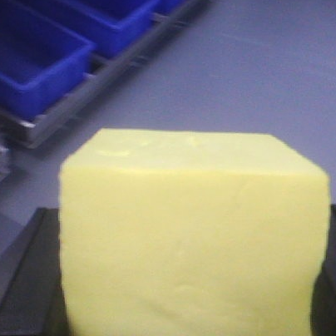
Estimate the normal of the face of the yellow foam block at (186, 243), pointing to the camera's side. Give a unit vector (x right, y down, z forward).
x=0.01, y=0.25, z=-0.97
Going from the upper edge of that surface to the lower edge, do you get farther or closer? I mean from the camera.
farther
